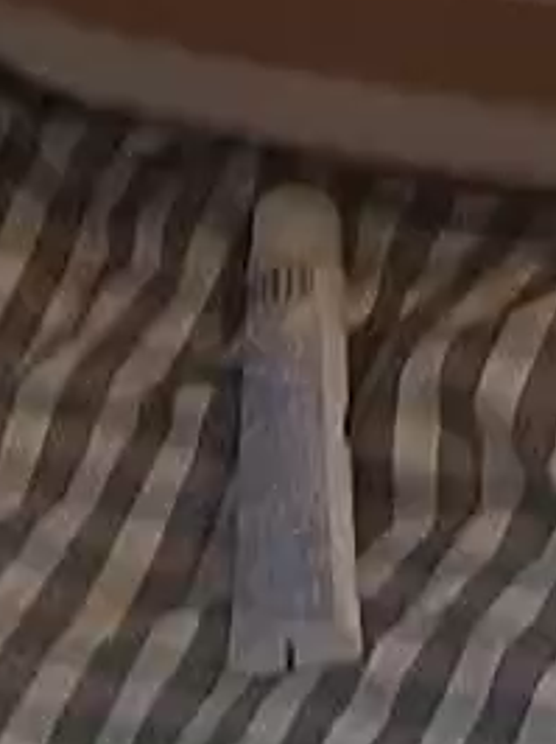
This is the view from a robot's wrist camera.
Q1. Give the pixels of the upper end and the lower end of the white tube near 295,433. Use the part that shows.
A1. 297,183 and 296,679

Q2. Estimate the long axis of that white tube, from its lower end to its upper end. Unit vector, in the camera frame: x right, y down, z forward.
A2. (0.02, -0.93, 0.37)

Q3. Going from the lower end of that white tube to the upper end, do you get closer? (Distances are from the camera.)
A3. no

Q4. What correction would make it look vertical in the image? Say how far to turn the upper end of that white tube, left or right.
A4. 0 degrees

